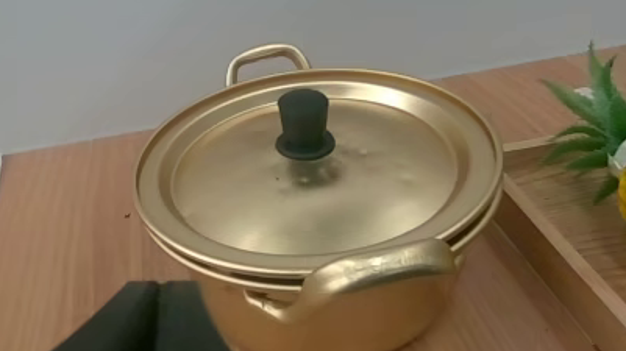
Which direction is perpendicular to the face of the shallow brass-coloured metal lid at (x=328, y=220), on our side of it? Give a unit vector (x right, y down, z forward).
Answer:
[-0.09, -0.83, -0.55]
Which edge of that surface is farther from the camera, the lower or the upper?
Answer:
upper
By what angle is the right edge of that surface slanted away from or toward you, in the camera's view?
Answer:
toward by 7°
